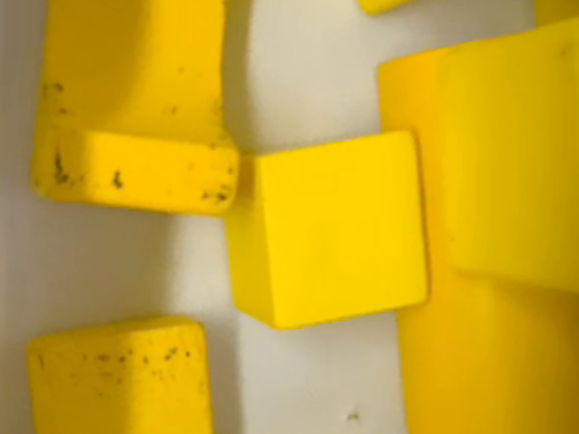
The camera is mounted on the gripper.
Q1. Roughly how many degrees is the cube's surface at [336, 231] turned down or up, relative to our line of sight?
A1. 1° up

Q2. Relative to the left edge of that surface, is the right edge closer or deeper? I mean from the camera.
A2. deeper

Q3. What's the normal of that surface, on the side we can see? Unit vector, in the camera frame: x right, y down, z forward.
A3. x=0.34, y=-0.02, z=-0.94

